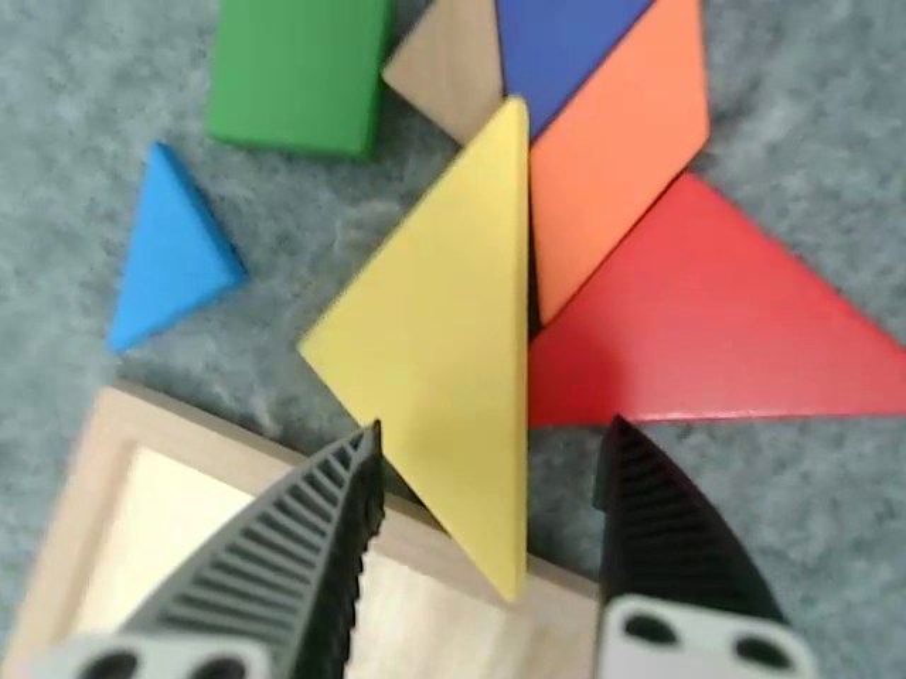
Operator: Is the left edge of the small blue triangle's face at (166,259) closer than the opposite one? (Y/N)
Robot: N
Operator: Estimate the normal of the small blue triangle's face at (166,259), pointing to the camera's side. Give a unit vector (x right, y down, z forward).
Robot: x=-0.14, y=0.11, z=-0.98
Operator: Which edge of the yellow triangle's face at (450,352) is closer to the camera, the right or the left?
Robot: Right.
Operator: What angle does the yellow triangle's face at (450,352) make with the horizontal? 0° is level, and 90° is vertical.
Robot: 15 deg.
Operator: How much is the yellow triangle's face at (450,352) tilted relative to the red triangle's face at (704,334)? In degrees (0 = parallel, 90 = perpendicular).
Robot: 14 deg.
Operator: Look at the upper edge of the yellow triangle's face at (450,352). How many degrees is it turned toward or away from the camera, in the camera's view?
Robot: Toward by 6 deg.
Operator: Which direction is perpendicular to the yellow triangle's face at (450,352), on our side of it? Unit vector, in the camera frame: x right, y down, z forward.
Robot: x=-0.38, y=0.07, z=-0.92
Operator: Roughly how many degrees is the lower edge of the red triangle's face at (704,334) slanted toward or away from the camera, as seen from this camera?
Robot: Away by 6 deg.
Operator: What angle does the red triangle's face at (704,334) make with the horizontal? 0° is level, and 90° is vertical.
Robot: 2 deg.
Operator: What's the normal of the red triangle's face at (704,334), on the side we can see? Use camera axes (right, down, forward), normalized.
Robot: x=-0.15, y=0.11, z=-0.98
